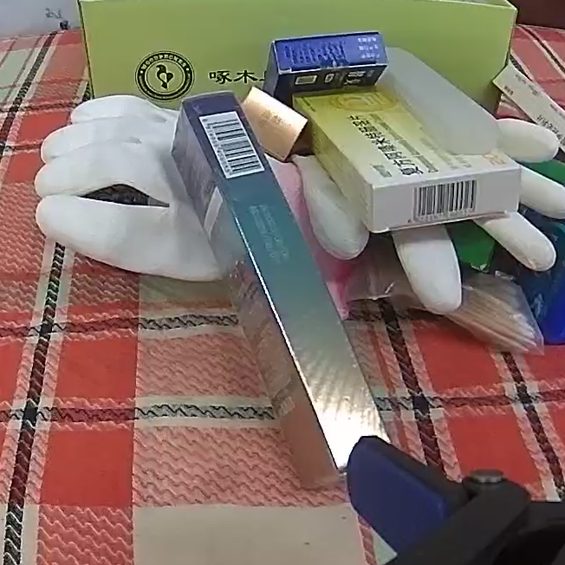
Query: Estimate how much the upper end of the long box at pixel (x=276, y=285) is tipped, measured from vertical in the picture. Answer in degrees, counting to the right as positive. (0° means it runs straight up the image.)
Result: -23
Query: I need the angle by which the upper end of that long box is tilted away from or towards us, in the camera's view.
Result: 17 degrees away.
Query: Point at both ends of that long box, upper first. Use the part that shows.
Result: (x=190, y=97) and (x=353, y=476)
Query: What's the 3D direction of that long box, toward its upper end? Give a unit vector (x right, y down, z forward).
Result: [-0.39, -0.88, 0.27]
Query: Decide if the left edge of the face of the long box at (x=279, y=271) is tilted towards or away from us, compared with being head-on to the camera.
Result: Towards.
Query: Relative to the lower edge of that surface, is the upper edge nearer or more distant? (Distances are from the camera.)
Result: More distant.
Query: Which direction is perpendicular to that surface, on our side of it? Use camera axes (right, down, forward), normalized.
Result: [0.27, -0.40, -0.87]
